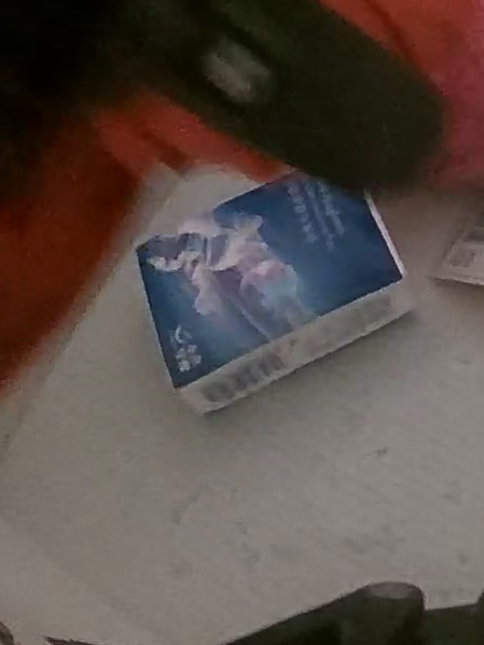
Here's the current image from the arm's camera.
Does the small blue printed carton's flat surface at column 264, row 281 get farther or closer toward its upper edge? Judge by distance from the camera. Farther
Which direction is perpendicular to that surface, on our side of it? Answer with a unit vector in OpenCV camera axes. x=-0.26, y=-0.35, z=-0.90
